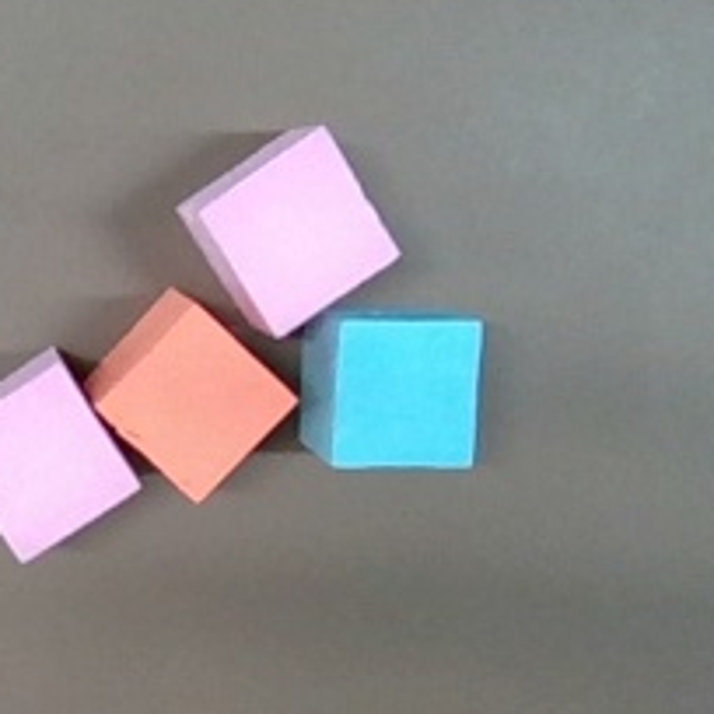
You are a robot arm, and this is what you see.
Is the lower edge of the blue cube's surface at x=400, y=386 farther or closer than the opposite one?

Farther

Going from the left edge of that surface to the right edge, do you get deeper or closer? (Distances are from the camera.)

Deeper

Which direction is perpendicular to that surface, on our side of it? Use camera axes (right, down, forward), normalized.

[0.27, 0.13, -0.96]

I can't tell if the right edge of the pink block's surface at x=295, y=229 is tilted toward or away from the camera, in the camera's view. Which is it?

Away

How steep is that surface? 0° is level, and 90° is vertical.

0 deg

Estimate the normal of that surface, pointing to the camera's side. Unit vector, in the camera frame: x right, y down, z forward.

[0.28, 0.14, -0.95]

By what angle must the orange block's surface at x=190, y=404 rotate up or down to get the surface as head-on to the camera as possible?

Turn it 9 deg up

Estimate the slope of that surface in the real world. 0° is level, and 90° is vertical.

0 deg

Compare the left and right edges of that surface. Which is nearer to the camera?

Left

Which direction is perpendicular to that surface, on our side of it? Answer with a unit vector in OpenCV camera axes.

[0.28, 0.13, -0.95]

